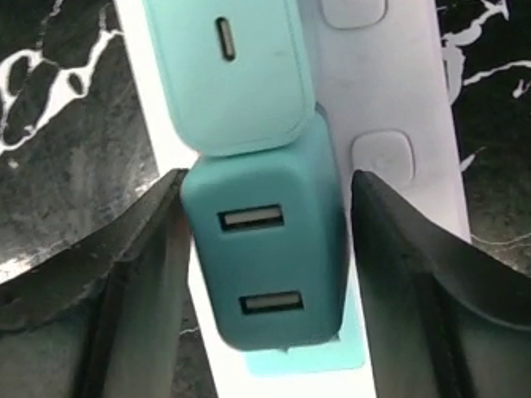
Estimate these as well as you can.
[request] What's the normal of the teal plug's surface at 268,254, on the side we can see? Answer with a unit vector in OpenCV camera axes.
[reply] x=-0.10, y=0.38, z=-0.92
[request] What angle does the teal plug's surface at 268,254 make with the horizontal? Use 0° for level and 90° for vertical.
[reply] 4°
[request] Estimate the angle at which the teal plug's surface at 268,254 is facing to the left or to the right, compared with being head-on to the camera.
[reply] 6° to the left
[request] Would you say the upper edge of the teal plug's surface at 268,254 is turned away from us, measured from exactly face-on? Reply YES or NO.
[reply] NO
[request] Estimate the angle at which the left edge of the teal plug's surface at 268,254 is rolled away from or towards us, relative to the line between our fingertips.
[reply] 5° away from us
